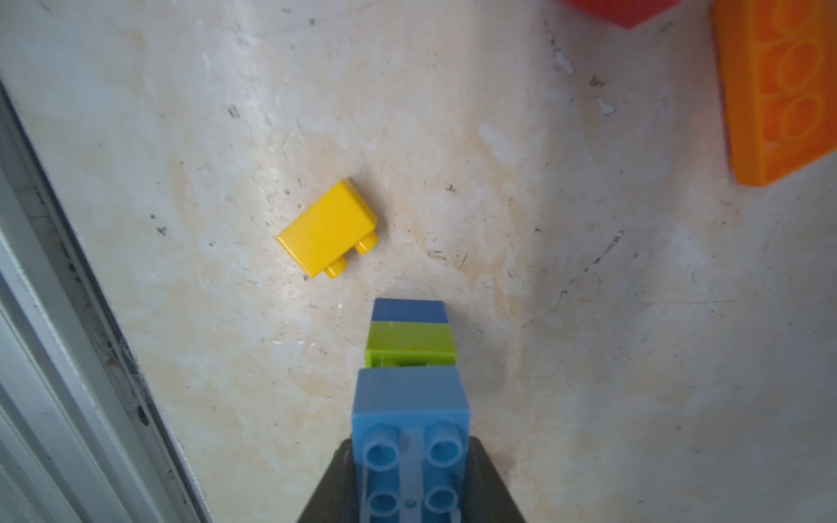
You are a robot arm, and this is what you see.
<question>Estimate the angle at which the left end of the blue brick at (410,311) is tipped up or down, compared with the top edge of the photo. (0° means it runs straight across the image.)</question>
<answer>up by 2 degrees</answer>
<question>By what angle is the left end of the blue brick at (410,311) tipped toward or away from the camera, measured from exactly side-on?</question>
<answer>toward the camera by 1 degree</answer>
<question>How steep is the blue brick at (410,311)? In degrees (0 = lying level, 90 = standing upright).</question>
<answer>1 degree</answer>
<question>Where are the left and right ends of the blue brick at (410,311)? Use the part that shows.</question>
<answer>(372,310) and (449,312)</answer>
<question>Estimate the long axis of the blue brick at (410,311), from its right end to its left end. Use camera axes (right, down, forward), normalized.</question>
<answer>[-1.00, -0.03, -0.03]</answer>
